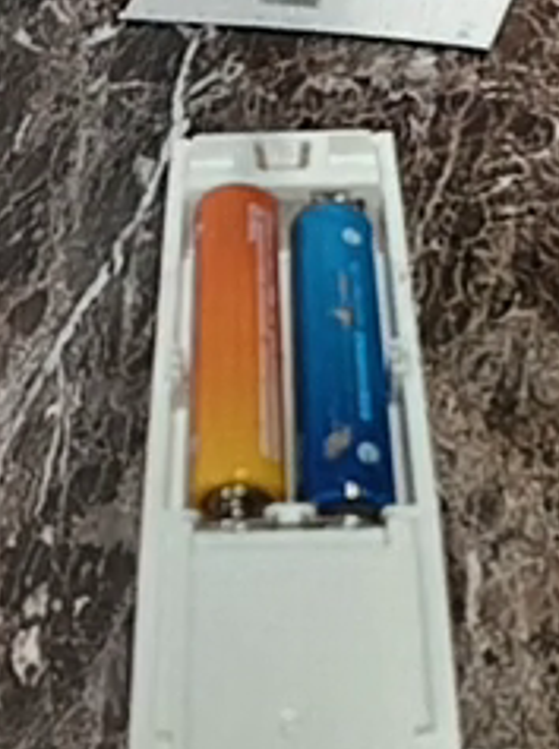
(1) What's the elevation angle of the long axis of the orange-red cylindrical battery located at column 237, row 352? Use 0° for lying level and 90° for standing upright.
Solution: 11 deg
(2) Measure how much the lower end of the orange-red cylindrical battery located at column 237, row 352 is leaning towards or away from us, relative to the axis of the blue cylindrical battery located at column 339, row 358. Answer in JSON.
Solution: {"direction": "none", "degrees": 0}
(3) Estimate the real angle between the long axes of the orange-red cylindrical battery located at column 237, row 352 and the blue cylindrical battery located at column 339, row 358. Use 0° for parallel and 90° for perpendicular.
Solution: 3 deg
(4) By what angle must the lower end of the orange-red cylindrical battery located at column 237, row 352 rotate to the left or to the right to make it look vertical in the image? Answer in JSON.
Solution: {"turn": "left", "degrees": 1}
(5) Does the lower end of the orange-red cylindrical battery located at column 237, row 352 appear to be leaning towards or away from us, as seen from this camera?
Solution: towards
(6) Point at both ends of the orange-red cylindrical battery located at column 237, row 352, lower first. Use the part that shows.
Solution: column 241, row 516 and column 233, row 187
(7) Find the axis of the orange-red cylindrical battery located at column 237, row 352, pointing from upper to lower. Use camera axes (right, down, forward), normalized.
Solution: x=0.04, y=0.78, z=-0.62
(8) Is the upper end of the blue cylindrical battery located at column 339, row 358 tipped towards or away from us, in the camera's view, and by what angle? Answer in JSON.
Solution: {"direction": "away", "degrees": 40}
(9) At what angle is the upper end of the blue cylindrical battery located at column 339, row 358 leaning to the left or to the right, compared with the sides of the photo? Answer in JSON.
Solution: {"direction": "left", "degrees": 2}
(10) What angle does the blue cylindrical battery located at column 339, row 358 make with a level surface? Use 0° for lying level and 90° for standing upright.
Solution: 12 deg
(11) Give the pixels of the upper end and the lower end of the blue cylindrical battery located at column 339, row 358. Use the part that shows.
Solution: column 334, row 201 and column 344, row 515
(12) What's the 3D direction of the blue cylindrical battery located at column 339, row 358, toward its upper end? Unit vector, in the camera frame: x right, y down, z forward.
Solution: x=0.01, y=-0.79, z=0.62
